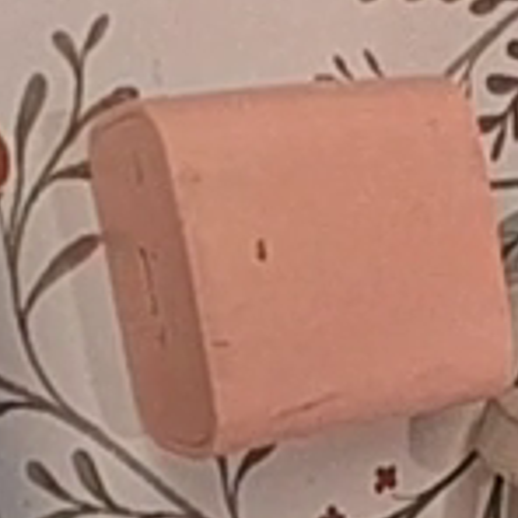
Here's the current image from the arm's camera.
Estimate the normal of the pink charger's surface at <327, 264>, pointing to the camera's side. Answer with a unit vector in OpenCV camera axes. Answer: [0.43, -0.04, -0.90]
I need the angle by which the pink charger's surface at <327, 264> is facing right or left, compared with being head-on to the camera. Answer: 29° right
